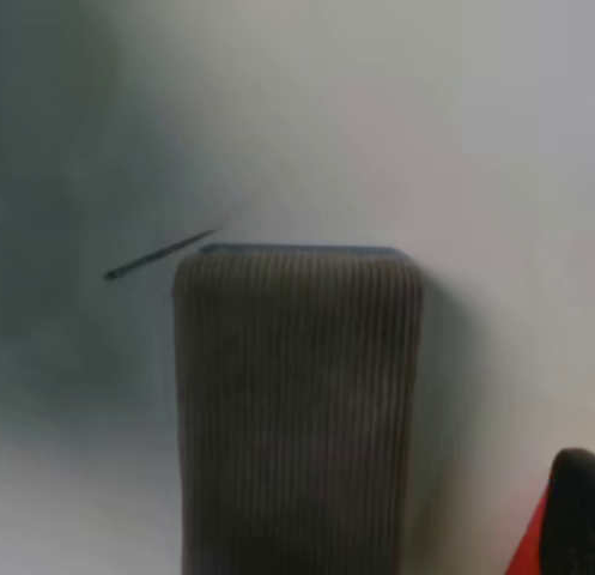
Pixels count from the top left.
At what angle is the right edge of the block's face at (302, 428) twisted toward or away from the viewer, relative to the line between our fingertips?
8 degrees toward.
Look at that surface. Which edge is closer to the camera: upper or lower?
Upper.
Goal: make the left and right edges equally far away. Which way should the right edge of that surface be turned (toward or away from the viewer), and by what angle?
Turn it 1 degree away from the viewer.
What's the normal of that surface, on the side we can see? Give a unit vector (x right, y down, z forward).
[-0.02, 0.29, -0.96]
